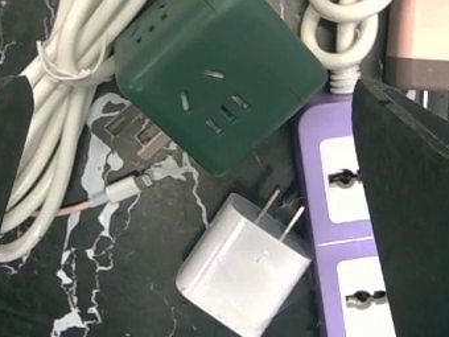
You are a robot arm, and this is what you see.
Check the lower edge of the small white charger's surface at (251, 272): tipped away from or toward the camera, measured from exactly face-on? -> Away.
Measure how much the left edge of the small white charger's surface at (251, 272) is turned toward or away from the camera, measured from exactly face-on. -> 1 deg away.
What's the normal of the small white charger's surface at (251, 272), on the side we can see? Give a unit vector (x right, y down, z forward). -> (-0.06, 0.22, -0.97)
